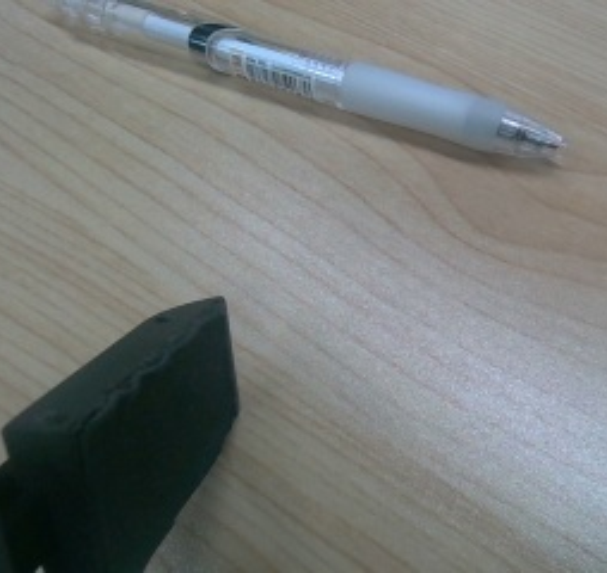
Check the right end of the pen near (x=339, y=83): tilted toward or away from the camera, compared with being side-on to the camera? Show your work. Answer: Ends: right (x=562, y=147); left (x=56, y=3)
Axis, left to right (right, down, forward): x=0.85, y=0.33, z=-0.41
Result: Toward the camera
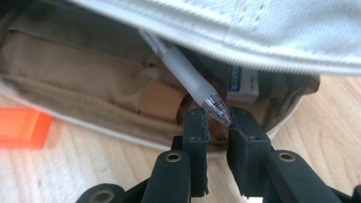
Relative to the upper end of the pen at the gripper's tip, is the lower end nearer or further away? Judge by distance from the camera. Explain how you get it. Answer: Ends: lower (x=232, y=124); upper (x=142, y=27)
Axis, upper to lower (right, down, forward): x=0.56, y=0.67, z=-0.48
Result: Nearer
